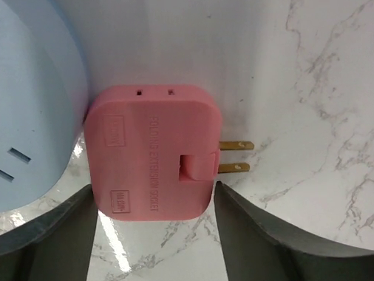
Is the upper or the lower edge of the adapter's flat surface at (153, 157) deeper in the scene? The lower edge
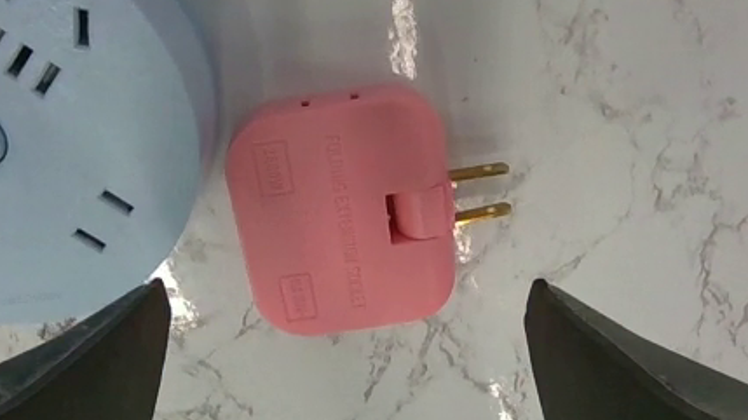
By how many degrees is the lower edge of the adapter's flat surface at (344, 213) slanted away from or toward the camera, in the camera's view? Away from the camera by 25 degrees
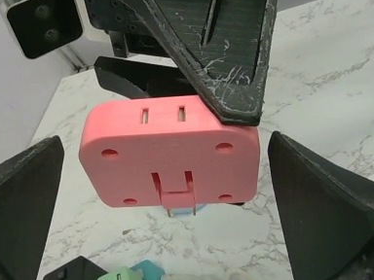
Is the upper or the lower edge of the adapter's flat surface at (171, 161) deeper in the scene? The lower edge
